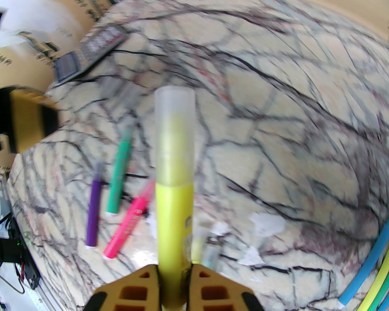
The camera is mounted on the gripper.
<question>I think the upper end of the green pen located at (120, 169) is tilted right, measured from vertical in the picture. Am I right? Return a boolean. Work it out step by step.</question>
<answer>Ends: upper (130, 124); lower (111, 215)
Result: true</answer>
